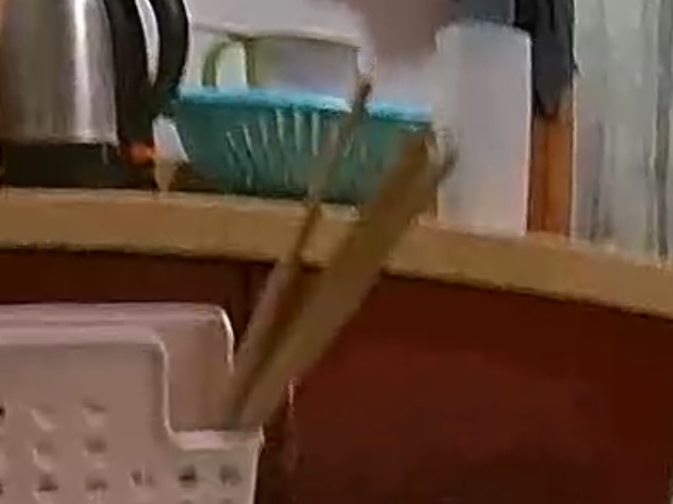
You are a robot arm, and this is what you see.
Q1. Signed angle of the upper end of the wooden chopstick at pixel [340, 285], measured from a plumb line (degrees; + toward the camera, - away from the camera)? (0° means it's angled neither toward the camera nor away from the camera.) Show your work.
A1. Ends: upper [441, 143]; lower [235, 428]
Axis, lower to upper (right, down, forward): (0.58, -0.80, -0.16)
Up: (0.07, -1.00, -0.04)
Result: 8

